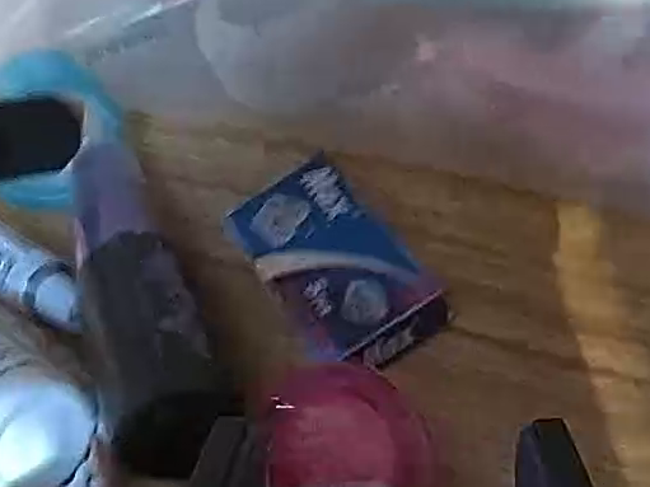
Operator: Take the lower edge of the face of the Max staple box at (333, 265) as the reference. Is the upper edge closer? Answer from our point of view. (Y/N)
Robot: N
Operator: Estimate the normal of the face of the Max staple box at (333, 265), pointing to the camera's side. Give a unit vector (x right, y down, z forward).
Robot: x=-0.29, y=-0.56, z=-0.77
